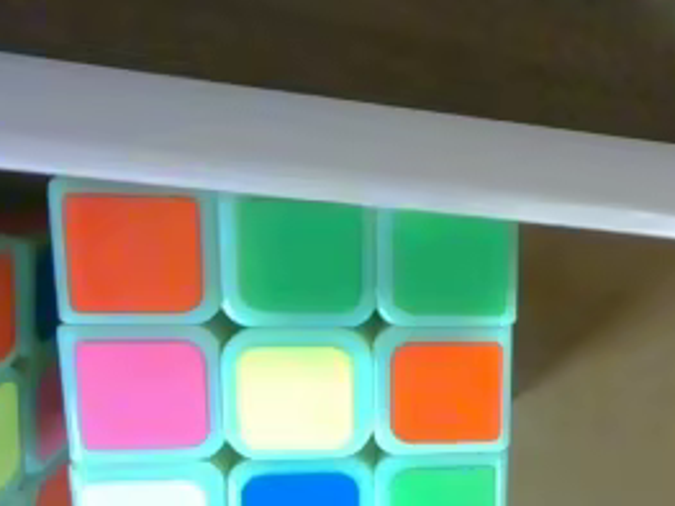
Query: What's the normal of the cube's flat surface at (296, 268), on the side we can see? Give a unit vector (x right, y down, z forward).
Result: (-0.15, 0.23, -0.96)
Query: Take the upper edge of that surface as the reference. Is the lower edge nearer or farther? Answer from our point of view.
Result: Farther.
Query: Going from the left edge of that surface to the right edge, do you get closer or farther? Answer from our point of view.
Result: Closer.
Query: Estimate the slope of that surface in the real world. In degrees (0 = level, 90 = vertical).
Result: 0°.
